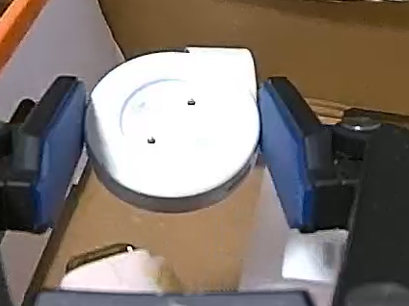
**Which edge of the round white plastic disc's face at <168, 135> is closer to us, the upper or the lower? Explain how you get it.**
Normal (right, down, forward): (0.02, -0.49, -0.87)
Result: Lower

